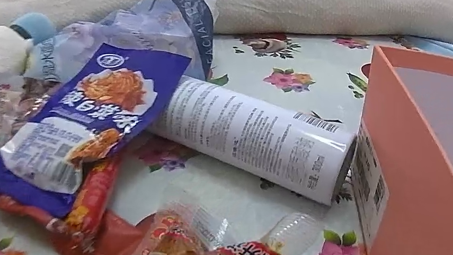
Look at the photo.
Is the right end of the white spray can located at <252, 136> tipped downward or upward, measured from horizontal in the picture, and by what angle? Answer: 23° downward
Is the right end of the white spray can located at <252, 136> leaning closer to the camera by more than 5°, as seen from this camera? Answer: yes
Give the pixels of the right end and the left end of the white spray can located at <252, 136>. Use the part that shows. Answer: <343, 176> and <160, 99>
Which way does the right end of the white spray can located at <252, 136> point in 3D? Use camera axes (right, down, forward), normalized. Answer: [0.84, 0.34, -0.43]
